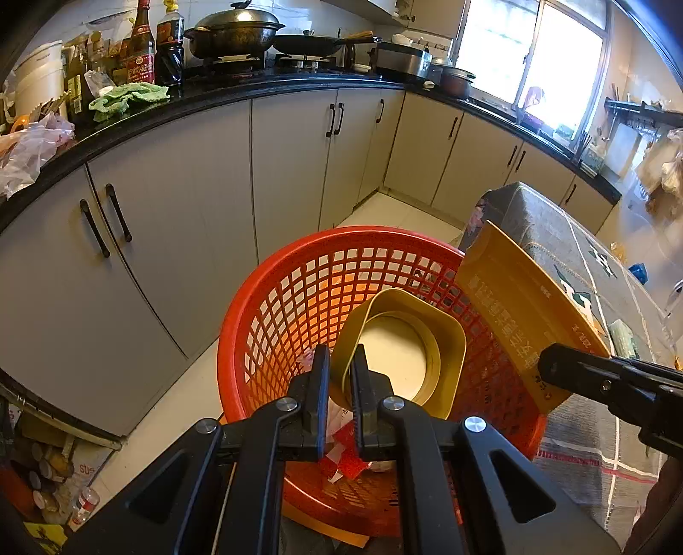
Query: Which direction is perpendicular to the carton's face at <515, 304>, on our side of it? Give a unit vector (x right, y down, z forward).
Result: x=-0.90, y=-0.08, z=-0.43
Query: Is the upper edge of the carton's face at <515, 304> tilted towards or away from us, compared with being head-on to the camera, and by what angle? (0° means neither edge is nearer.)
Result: Away by 1°
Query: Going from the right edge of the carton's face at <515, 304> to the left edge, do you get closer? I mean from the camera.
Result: No
